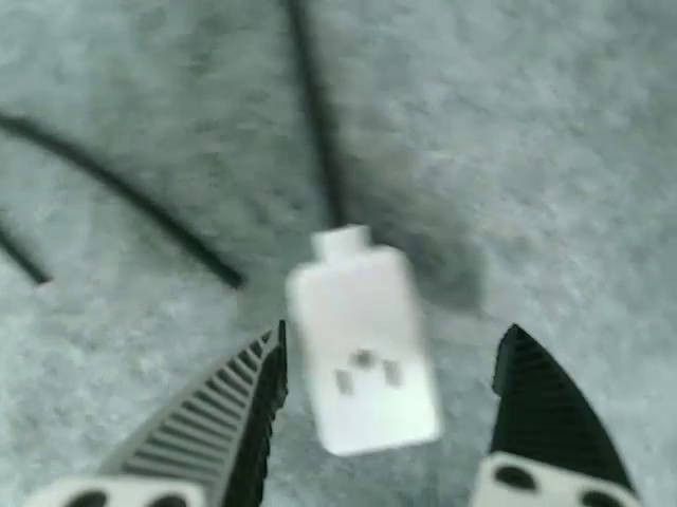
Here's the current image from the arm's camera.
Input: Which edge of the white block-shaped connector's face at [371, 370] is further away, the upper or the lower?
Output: The lower edge
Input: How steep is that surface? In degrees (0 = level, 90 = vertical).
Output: 4 deg
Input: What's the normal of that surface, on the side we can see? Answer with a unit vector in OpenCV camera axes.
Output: x=-0.04, y=0.20, z=-0.98
